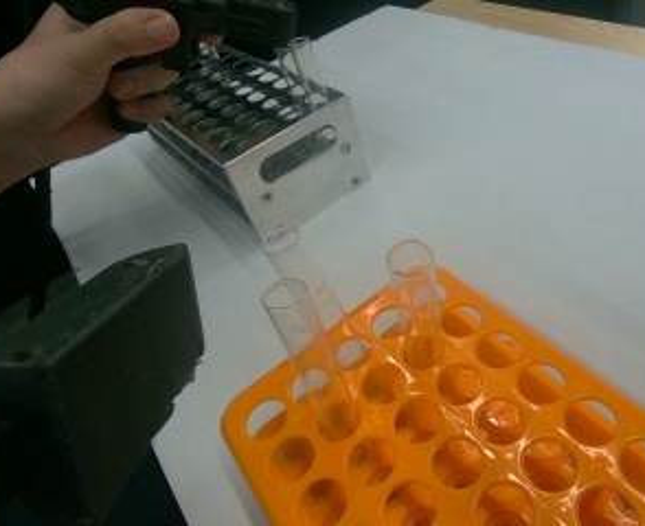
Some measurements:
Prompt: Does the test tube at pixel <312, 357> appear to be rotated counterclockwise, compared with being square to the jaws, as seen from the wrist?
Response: yes

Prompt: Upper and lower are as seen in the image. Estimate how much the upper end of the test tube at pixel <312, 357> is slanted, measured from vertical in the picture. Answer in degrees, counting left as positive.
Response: 22

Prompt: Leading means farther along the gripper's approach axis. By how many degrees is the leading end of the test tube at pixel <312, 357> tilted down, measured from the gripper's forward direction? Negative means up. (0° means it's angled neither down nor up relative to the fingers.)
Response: 68

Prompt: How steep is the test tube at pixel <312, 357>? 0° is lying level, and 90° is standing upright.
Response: 83°

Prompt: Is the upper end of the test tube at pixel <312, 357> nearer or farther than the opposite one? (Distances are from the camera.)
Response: nearer

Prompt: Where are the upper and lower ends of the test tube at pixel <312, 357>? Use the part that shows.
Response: <281, 280> and <346, 438>

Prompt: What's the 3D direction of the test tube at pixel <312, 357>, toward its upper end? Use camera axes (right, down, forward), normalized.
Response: (-0.25, -0.77, -0.59)

